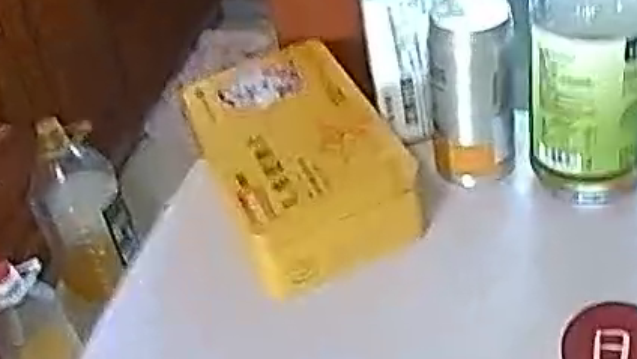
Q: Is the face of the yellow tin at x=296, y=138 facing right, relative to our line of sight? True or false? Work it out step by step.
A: Normal (right, down, forward): (-0.17, -0.77, -0.61)
Result: false
